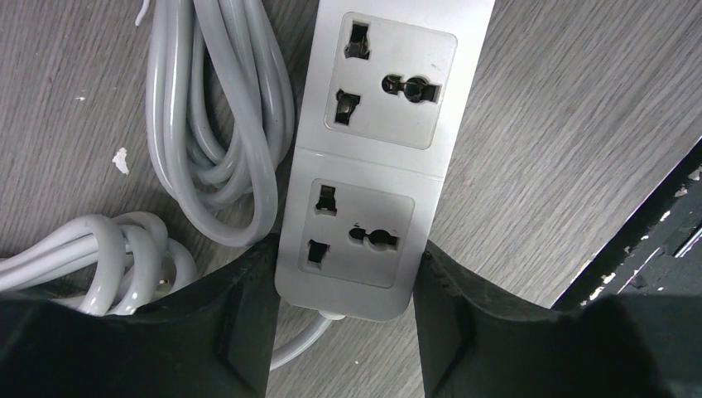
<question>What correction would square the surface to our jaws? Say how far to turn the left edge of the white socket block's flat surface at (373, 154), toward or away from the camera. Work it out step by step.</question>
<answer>Normal (right, down, forward): (-0.03, 0.25, -0.97)
Line between the fingertips: (1.00, 0.00, 0.00)
Result: Turn it 2° toward the camera.</answer>
